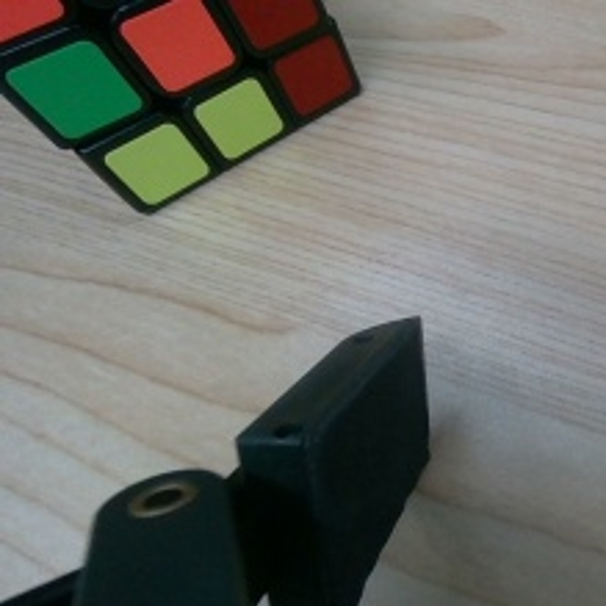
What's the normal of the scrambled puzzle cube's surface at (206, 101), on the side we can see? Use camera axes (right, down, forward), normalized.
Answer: (0.45, 0.62, -0.65)
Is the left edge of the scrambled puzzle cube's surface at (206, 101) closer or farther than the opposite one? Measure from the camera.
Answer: closer
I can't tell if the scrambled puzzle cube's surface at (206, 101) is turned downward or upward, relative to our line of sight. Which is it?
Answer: down
